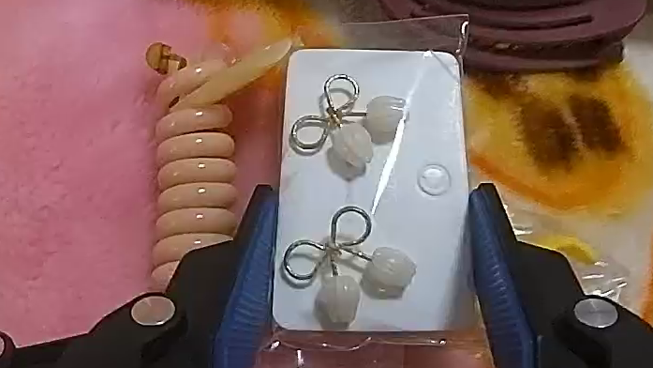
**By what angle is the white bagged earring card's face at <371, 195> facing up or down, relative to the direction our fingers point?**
up by 44°

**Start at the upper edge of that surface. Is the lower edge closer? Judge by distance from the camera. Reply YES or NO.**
YES

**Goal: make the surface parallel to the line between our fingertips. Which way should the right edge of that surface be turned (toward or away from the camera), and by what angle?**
turn it toward the camera by 1°

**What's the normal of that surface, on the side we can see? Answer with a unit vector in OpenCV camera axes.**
x=-0.04, y=-0.29, z=-0.96

